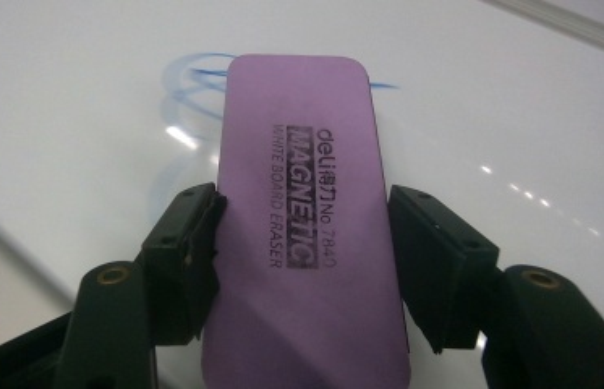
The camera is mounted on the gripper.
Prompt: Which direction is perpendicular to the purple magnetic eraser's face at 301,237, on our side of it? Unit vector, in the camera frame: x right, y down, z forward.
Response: (0.10, -0.39, -0.91)

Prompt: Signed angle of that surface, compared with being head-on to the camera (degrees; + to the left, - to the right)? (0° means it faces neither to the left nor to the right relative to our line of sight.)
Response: -6

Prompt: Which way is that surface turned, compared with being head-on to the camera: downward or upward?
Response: Upward

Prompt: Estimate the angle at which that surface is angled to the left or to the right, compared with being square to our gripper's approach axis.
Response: 0 degrees

